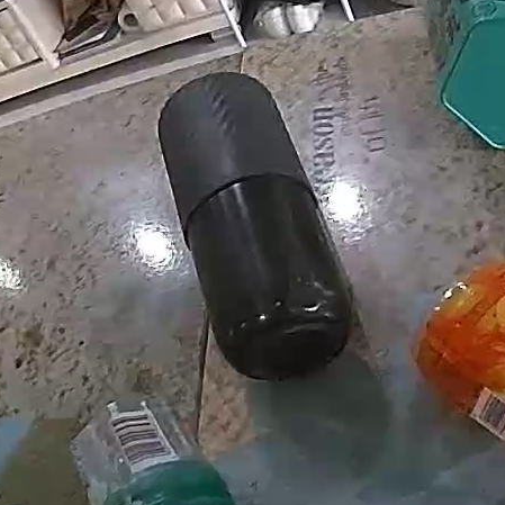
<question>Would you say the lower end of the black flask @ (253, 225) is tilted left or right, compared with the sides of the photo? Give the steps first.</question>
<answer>Ends: lower (293, 377); upper (213, 73)
Result: Right.</answer>
